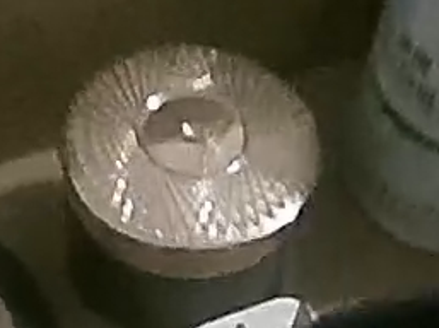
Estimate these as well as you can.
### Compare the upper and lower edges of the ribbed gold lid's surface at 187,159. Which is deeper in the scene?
Upper.

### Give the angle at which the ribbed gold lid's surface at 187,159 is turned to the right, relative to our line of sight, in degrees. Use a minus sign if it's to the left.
8

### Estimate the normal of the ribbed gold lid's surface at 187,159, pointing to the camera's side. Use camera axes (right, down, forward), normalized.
(0.14, -0.55, -0.82)

